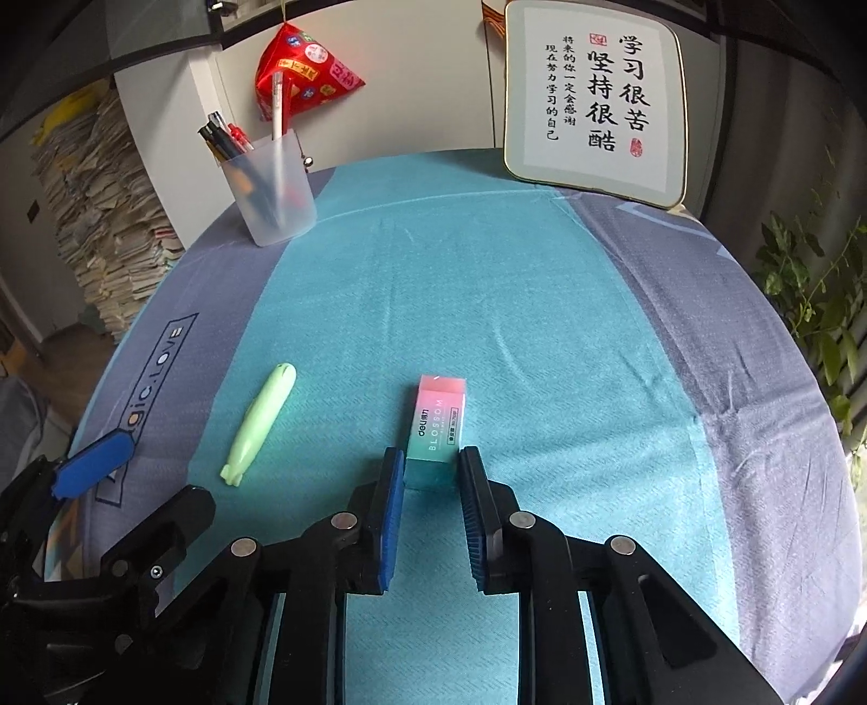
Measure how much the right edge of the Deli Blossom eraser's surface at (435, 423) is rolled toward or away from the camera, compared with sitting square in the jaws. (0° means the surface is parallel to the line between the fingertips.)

0°

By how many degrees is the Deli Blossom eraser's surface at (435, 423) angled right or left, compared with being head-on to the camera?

right by 1°

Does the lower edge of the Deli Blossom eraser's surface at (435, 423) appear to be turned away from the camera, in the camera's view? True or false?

false

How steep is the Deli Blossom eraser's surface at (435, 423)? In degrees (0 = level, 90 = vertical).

8°

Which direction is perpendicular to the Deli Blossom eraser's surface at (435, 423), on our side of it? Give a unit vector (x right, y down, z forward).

x=0.01, y=-0.69, z=-0.72

